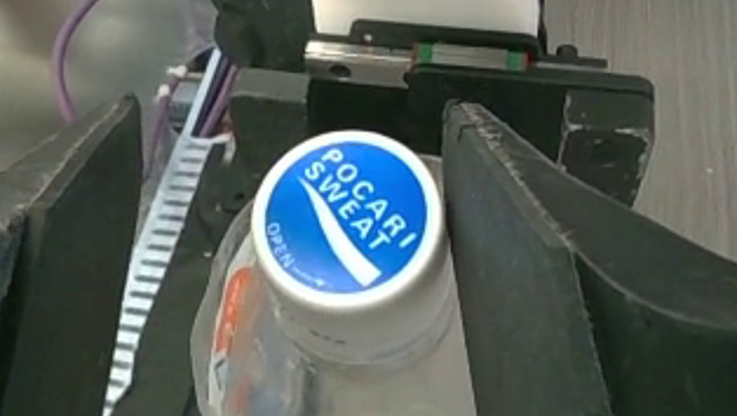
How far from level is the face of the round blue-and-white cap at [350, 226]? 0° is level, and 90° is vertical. 8 deg
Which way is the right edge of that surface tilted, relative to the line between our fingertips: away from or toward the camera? Toward
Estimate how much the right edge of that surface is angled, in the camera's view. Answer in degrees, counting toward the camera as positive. 9
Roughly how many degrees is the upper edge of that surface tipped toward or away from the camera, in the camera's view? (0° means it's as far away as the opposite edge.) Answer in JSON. {"direction": "away", "degrees": 21}
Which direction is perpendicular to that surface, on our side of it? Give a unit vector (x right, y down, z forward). [-0.13, -0.37, -0.92]
